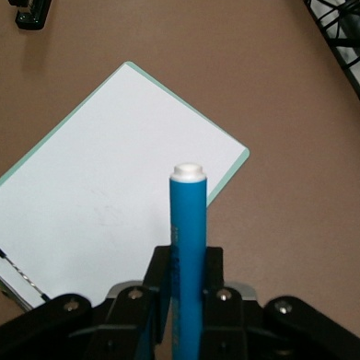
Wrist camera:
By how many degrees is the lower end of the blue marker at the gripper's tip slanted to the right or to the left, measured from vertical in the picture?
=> Left by 2°
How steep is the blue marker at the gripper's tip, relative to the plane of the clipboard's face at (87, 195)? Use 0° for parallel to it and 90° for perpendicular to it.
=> 24°
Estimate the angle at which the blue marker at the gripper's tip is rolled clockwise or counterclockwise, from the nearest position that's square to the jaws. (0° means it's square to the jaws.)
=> CW by 3°
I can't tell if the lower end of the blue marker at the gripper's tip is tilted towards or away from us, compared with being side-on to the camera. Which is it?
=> Away
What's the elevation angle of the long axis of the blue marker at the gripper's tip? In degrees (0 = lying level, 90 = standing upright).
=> 24°
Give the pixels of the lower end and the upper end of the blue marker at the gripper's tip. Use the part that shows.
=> (185, 359) and (191, 163)
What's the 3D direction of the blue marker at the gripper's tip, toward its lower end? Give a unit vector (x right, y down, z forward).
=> (-0.03, 0.99, 0.15)
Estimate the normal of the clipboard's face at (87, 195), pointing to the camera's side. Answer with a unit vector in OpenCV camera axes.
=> (-0.06, -0.28, -0.96)
